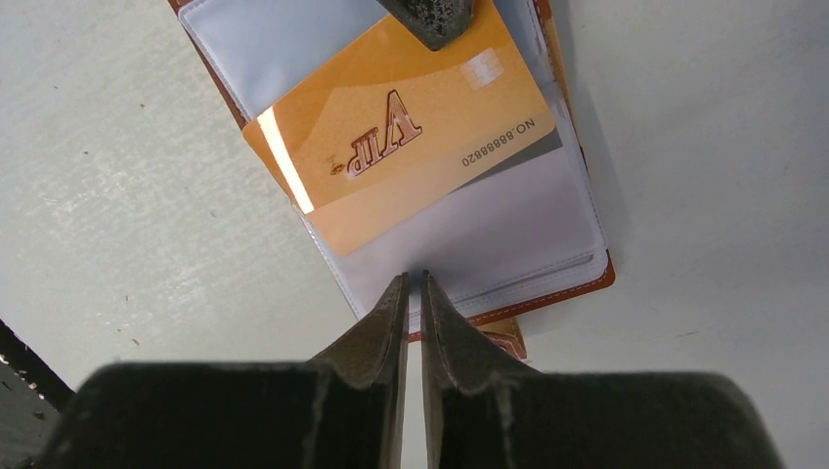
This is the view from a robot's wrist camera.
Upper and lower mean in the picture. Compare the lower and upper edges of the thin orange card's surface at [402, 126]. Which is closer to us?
Upper.

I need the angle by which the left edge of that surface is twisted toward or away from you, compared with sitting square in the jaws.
1 deg away.

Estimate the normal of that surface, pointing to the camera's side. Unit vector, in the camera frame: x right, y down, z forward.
[-0.03, 0.47, -0.88]

